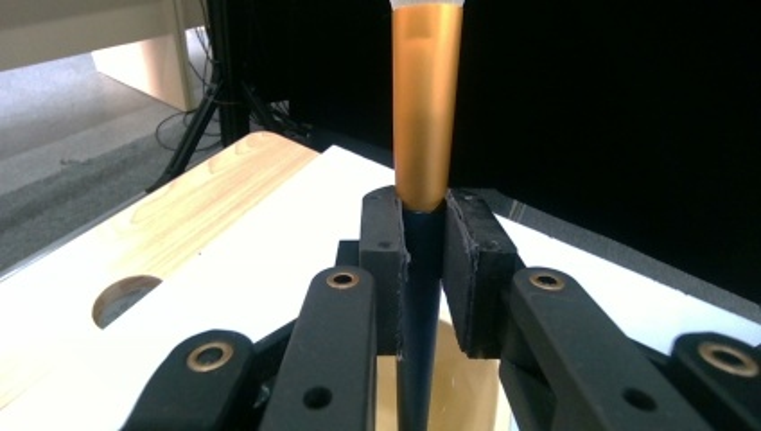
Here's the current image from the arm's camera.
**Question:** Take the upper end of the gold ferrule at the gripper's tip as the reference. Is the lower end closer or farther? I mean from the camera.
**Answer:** Farther.

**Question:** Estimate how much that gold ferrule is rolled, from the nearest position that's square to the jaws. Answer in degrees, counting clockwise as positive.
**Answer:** 0

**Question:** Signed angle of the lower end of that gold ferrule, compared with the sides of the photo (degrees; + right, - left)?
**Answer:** -3

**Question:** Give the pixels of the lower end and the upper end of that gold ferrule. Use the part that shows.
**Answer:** (419,211) and (429,4)

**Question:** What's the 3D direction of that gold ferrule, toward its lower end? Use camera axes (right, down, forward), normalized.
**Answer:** [0.00, 0.89, 0.45]

